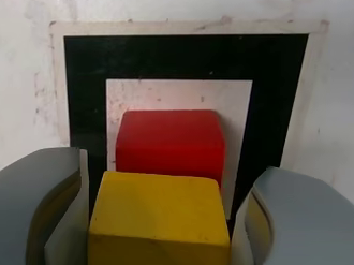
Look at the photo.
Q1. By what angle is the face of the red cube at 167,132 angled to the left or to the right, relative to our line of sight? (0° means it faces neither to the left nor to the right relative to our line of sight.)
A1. 4 deg to the right

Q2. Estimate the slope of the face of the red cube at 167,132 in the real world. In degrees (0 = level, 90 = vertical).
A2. 90 deg

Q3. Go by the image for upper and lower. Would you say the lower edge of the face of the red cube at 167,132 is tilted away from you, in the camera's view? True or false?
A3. False

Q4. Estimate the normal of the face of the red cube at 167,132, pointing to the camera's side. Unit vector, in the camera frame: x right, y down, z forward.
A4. [0.03, -0.93, -0.38]

